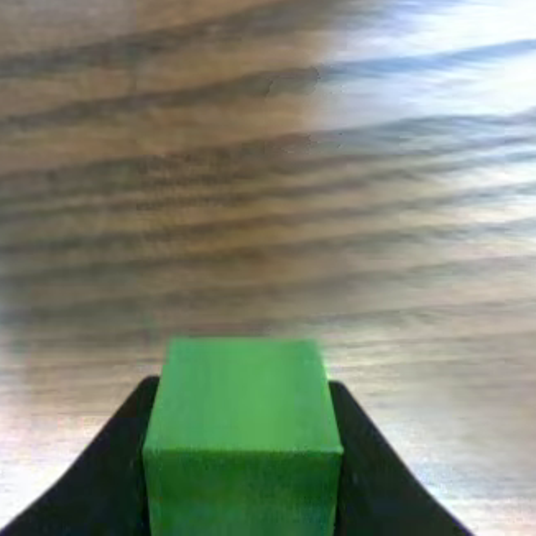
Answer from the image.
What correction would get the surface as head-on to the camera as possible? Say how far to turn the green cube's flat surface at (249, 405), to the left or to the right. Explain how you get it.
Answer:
Normal (right, down, forward): (0.05, -0.86, -0.51)
Result: turn it 3° left
